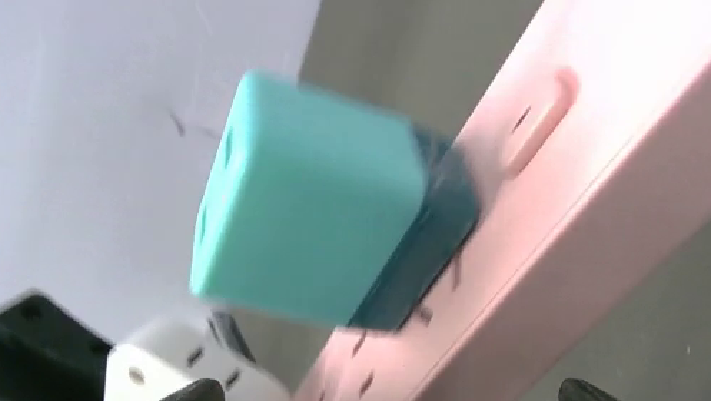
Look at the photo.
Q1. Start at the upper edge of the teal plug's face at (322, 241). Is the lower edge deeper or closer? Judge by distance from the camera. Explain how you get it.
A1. Normal (right, down, forward): [0.09, 0.55, -0.83]
Result: deeper

